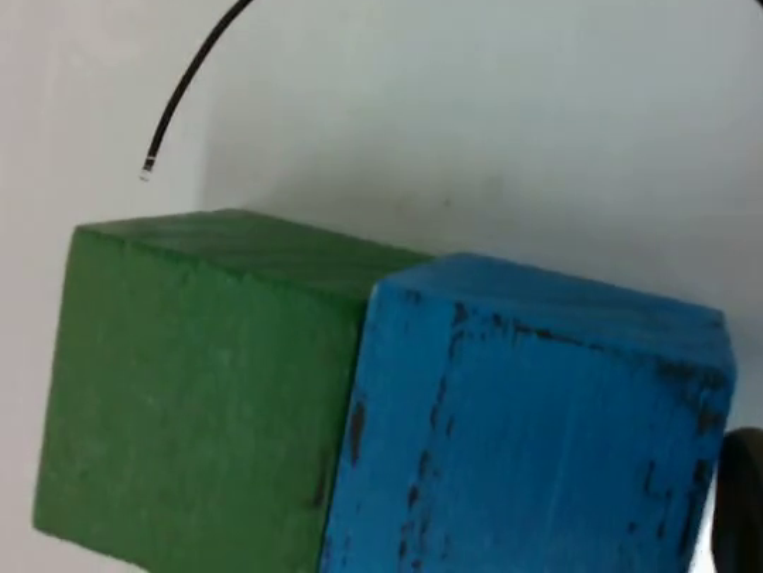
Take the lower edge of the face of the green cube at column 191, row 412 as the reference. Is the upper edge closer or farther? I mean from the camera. closer
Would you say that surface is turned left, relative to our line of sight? yes
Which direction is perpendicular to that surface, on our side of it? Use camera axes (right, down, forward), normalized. [-0.35, 0.11, -0.93]
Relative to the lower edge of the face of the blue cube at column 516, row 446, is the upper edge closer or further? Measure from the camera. closer
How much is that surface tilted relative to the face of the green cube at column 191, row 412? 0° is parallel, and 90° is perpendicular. 0 deg
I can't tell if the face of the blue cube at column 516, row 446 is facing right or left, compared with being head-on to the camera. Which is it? left
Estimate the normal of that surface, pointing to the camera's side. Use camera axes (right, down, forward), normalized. [-0.35, 0.10, -0.93]
